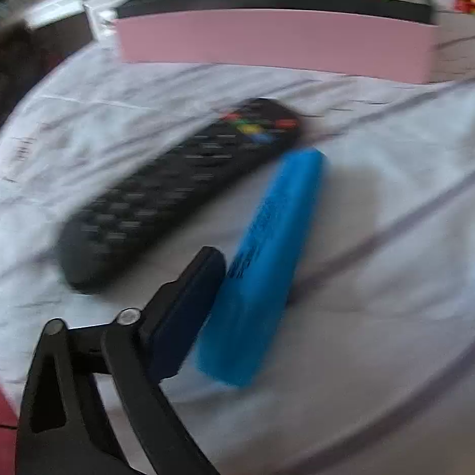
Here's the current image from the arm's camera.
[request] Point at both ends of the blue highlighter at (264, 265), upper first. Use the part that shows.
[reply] (313, 148) and (220, 381)
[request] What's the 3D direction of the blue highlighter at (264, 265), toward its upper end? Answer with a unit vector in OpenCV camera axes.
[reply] [0.40, -0.80, 0.45]
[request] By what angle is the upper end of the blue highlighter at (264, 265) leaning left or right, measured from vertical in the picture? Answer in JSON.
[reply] {"direction": "right", "degrees": 22}
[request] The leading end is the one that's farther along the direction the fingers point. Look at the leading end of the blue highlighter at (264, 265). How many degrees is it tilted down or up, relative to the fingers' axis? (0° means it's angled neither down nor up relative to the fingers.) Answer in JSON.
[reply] {"direction": "up", "degrees": 27}
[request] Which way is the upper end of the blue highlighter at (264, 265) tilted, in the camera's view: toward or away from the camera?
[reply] Away.
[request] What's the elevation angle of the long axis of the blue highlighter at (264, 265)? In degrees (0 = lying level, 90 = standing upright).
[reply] 2 degrees.
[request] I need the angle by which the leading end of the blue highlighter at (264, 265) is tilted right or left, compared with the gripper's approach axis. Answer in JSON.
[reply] {"direction": "right", "degrees": 12}
